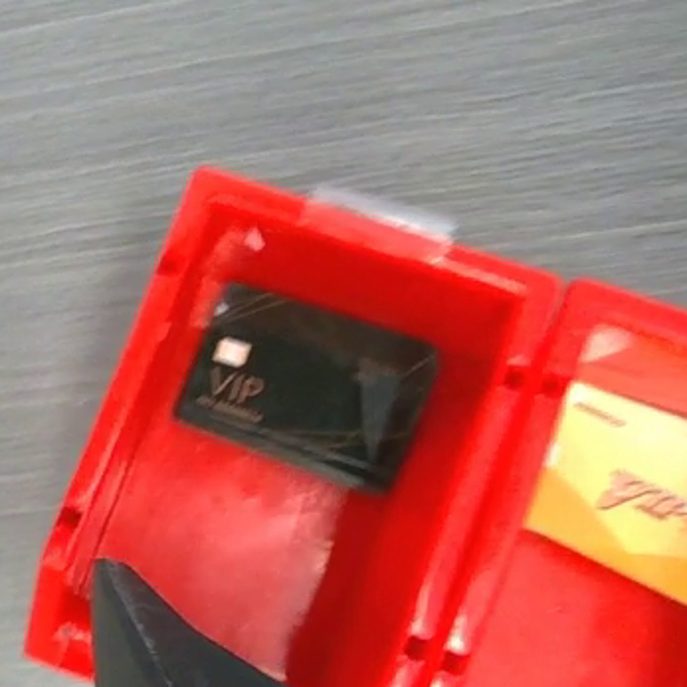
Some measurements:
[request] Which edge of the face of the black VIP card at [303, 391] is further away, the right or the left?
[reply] the right edge
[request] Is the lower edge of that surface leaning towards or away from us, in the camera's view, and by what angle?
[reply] towards us by 6 degrees
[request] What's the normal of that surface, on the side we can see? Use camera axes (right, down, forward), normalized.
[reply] (0.21, -0.15, -0.97)
